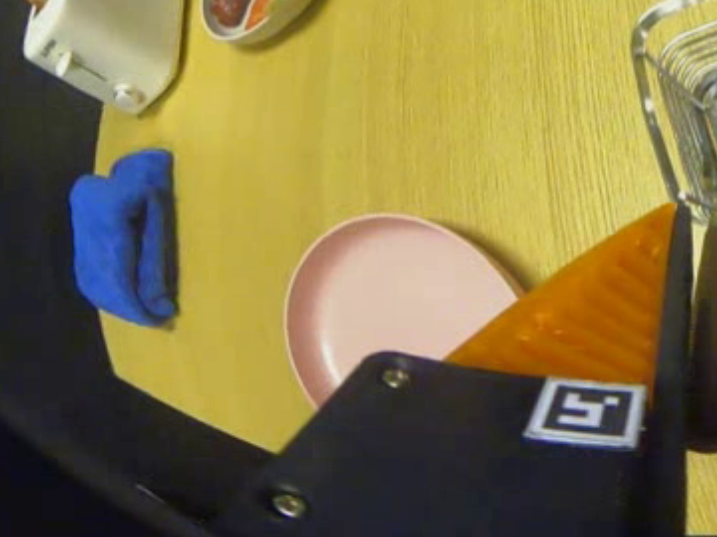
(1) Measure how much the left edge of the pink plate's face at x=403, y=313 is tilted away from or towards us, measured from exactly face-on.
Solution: 42° away from us.
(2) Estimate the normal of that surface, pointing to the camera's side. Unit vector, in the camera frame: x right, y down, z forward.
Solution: x=-0.71, y=-0.05, z=-0.70
